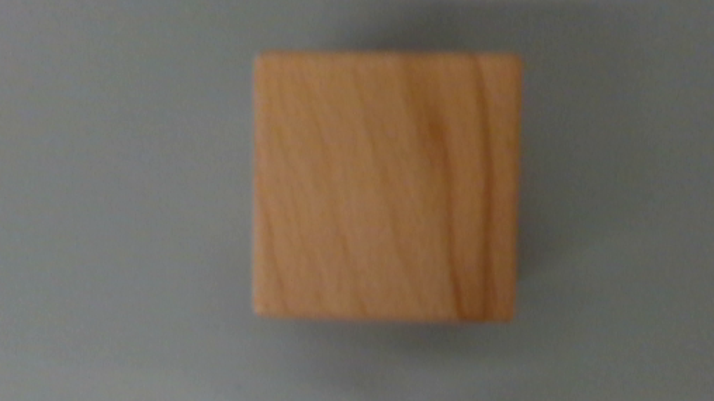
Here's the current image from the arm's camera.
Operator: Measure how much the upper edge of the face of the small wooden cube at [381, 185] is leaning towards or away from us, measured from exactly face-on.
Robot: Away from us by 3°
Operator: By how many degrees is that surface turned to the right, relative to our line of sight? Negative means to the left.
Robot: 0
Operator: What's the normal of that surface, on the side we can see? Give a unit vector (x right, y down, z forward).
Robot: (-0.02, -0.04, -1.00)
